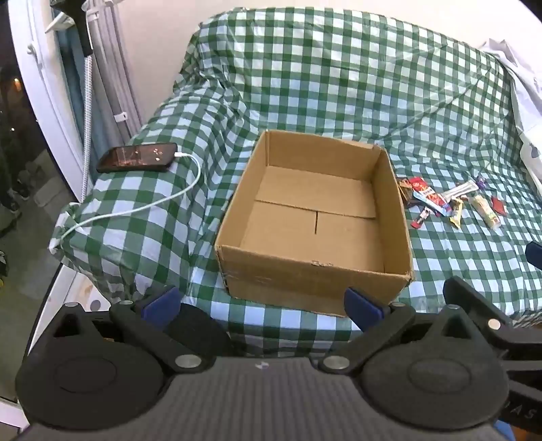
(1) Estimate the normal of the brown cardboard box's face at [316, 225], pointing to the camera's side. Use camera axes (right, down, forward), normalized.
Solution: x=0.00, y=-0.67, z=-0.74
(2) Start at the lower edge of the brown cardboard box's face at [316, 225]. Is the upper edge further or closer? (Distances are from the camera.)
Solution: further
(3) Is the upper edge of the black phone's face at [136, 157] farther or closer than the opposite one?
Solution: farther
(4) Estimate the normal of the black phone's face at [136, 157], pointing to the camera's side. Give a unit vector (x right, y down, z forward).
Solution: x=0.10, y=-0.67, z=-0.74
